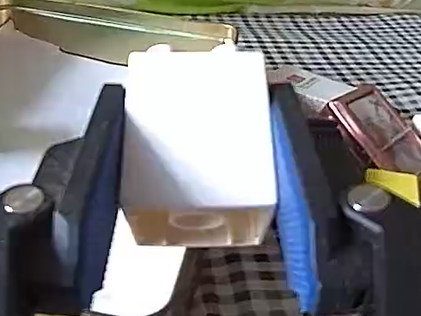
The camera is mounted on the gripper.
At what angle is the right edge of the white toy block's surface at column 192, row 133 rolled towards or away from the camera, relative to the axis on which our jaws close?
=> 0°
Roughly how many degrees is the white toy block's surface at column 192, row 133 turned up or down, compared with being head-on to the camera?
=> up by 21°
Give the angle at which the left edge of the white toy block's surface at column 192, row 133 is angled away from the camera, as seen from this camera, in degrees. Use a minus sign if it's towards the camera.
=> 0
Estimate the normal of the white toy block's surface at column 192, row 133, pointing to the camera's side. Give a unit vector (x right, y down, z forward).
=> x=0.03, y=-0.31, z=-0.95
